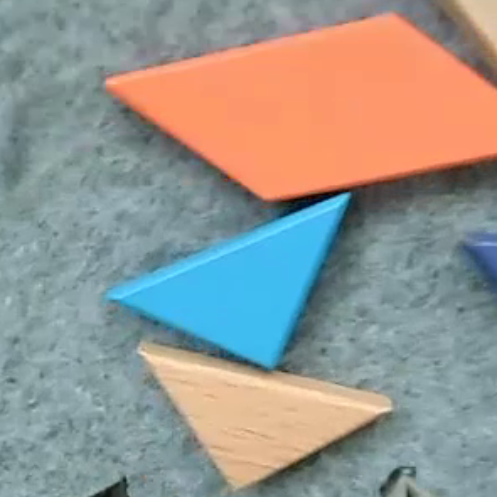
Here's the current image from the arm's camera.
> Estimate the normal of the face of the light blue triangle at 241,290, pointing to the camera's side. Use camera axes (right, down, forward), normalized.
(-0.05, 0.13, -0.99)
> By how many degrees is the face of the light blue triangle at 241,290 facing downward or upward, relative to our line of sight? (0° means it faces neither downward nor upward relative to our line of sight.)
10° downward
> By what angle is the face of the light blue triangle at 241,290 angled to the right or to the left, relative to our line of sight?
4° to the left
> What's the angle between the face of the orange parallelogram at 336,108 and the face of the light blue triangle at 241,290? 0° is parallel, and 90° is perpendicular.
2°
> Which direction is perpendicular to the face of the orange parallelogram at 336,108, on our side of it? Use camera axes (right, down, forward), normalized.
(-0.02, 0.13, -0.99)
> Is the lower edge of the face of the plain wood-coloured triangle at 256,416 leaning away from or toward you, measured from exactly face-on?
Away from me
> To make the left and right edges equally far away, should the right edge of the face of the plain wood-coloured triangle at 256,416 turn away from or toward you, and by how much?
Turn it 1° away from me
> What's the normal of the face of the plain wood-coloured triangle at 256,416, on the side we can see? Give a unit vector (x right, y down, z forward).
(-0.02, 0.13, -0.99)
